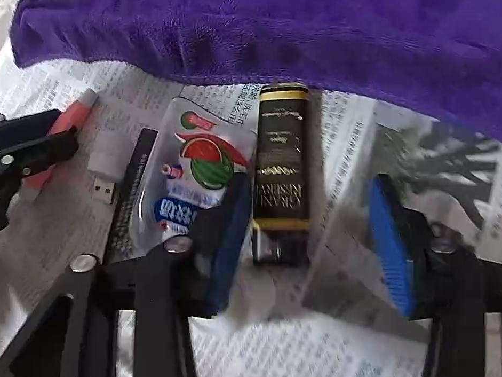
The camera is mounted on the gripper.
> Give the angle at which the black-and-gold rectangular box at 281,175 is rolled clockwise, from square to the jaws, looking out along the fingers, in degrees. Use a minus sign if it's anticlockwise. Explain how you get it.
Ends: upper 285,84; lower 278,266
Axis, lower to upper (right, down, forward): [0.07, -0.98, 0.17]
Fingers: [0.17, -0.51, 0.85]
Result: 1
